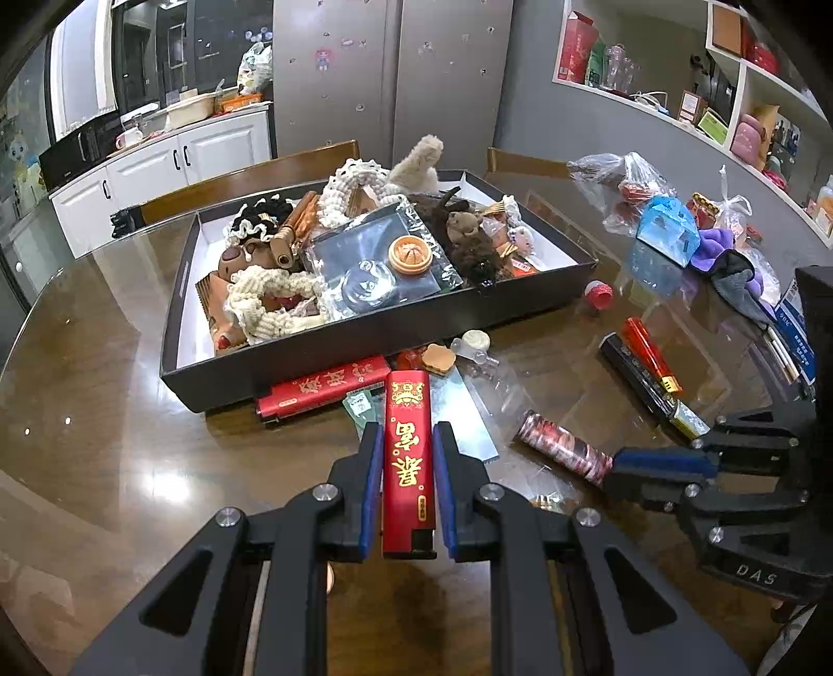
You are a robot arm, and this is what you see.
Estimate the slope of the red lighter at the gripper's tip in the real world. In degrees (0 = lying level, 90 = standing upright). 3°
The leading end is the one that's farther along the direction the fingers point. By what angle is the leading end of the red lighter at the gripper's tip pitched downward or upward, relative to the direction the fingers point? 38° up
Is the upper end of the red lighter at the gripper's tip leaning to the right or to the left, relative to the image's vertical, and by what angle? 1° left
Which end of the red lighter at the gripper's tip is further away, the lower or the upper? upper
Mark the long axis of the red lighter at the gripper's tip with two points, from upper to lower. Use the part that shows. (405,370) and (408,558)
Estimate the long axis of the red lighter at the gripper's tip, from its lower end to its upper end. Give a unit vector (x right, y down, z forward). [-0.03, -0.78, 0.63]
